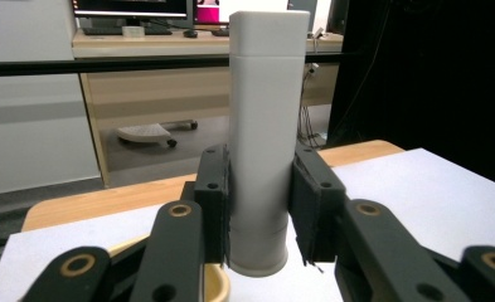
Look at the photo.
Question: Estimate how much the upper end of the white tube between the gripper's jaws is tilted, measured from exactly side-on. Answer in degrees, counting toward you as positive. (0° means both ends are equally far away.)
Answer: 19

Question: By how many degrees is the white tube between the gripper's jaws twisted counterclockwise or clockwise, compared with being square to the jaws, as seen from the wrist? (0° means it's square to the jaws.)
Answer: CW by 2 degrees

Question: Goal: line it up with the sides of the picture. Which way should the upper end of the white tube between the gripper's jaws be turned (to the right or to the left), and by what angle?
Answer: Turn it left by 4 degrees

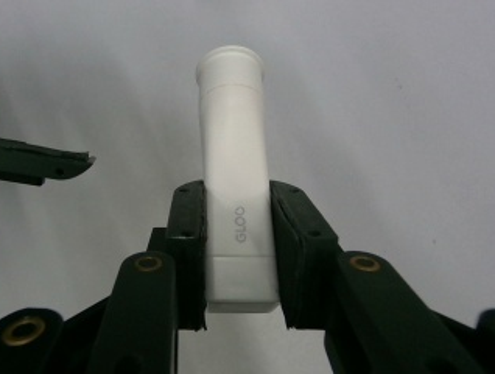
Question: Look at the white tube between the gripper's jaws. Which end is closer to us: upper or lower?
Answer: Lower

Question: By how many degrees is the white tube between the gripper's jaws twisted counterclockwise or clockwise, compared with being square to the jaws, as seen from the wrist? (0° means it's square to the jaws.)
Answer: CCW by 1 degree

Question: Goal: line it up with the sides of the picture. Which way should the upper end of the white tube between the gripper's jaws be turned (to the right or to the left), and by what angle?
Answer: Turn it right by 3 degrees

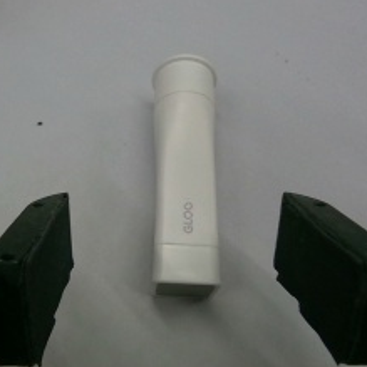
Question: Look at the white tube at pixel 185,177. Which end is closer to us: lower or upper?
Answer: Lower

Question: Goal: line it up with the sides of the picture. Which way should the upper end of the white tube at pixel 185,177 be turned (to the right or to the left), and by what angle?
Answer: Turn it right by 1 degree

